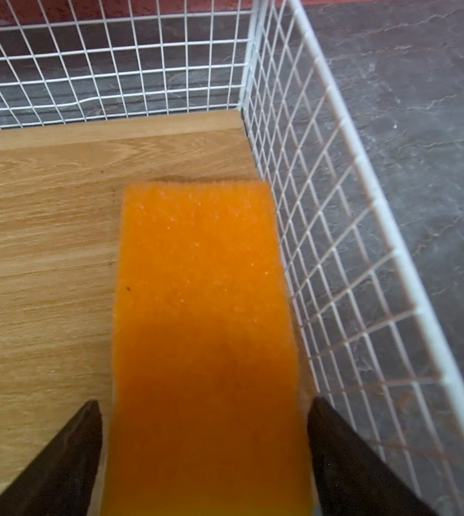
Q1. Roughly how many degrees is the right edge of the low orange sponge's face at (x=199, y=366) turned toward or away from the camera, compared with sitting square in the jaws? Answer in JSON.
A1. {"direction": "away", "degrees": 1}

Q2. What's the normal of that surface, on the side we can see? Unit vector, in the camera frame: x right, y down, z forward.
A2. [0.12, -0.42, -0.90]

